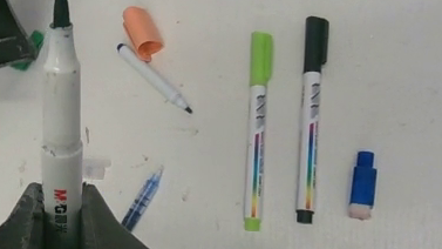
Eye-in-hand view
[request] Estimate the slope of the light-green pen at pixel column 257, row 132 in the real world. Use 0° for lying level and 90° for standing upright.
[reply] 0 degrees
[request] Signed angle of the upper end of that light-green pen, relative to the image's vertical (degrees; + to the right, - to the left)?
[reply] 3
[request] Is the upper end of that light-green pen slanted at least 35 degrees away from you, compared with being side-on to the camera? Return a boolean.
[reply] false
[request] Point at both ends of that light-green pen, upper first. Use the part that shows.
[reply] column 261, row 32 and column 252, row 231
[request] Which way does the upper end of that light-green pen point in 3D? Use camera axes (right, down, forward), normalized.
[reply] x=0.05, y=-0.95, z=0.29
